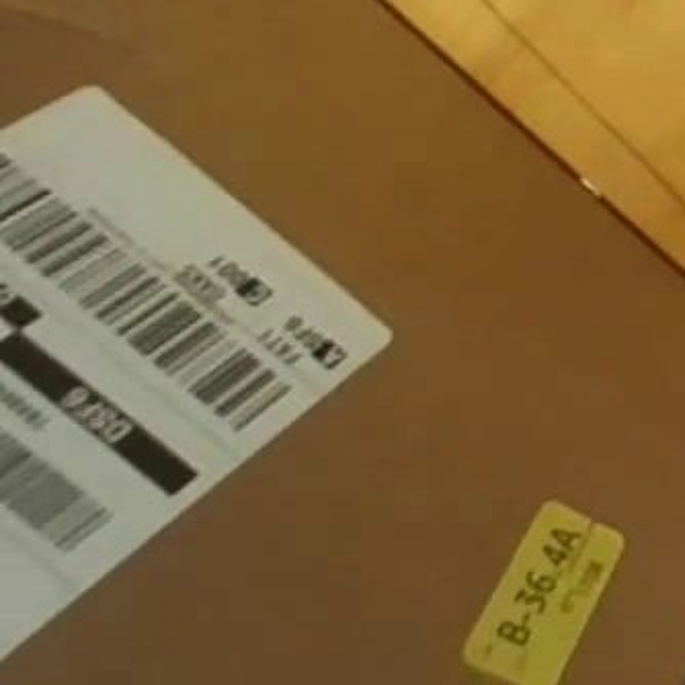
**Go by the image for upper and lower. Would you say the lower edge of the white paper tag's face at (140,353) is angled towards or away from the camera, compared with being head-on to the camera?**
towards the camera

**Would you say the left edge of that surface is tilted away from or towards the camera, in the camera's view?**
towards the camera

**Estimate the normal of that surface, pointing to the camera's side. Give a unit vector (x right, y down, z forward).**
[0.29, -0.42, -0.86]

